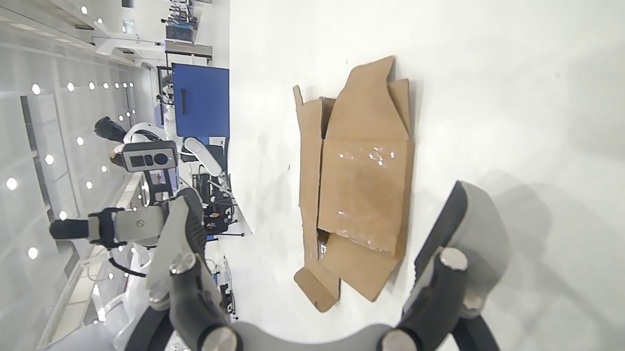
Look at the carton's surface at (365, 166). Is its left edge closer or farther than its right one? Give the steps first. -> Normal (right, down, forward): (-0.76, 0.01, -0.65)
Result: Farther.
